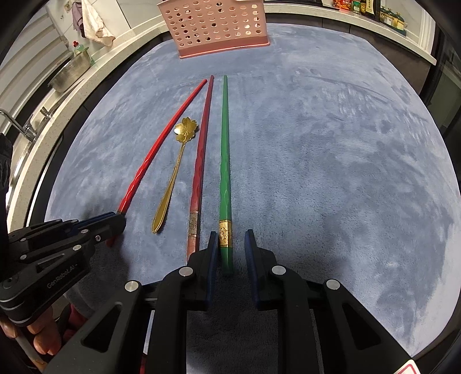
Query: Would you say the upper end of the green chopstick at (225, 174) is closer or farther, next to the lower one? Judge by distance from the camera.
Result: farther
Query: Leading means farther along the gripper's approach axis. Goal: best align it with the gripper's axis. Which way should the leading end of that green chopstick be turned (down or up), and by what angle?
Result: turn it 51 deg down
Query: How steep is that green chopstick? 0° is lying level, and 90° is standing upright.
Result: 1 deg
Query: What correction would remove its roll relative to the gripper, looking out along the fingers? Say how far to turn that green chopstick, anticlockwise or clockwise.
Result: turn it 2 deg clockwise
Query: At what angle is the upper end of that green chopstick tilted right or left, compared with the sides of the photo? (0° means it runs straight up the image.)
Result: 0 deg
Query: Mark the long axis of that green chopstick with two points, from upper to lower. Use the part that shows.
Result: (225, 75) and (226, 274)
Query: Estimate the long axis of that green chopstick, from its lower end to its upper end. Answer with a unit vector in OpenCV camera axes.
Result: [-0.02, -0.89, 0.45]
